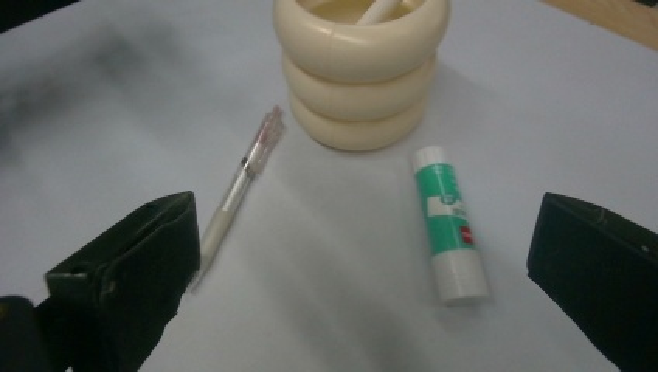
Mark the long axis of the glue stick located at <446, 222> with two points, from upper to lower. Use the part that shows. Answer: <427, 147> and <466, 303>
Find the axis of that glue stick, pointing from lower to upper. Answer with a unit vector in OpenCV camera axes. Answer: [-0.06, -0.87, 0.50]
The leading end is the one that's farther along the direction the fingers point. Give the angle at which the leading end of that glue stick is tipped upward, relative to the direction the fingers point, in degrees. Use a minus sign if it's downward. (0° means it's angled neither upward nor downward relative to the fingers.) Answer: 42
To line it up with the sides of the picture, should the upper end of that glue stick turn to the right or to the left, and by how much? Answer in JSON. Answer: {"turn": "right", "degrees": 14}
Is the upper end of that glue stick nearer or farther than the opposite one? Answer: Farther.
